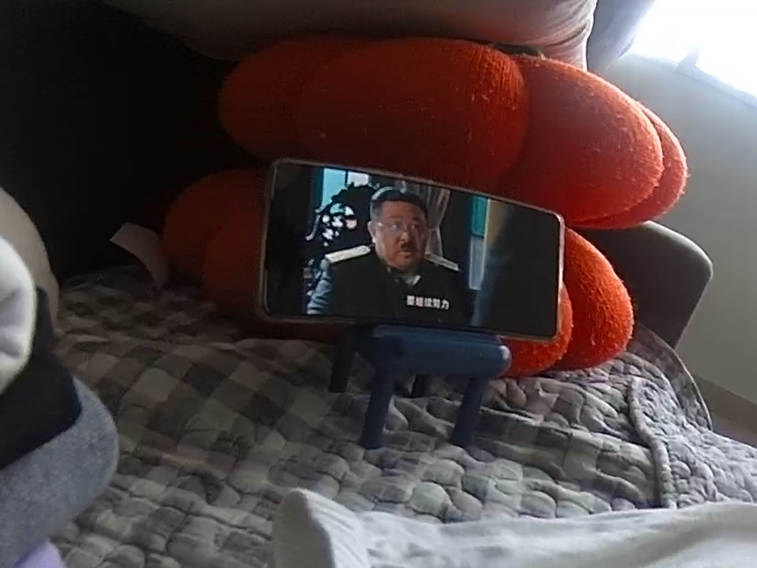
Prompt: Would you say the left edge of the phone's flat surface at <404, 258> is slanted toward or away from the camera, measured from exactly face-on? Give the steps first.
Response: Normal (right, down, forward): [0.43, -0.17, -0.88]
Result: Toward

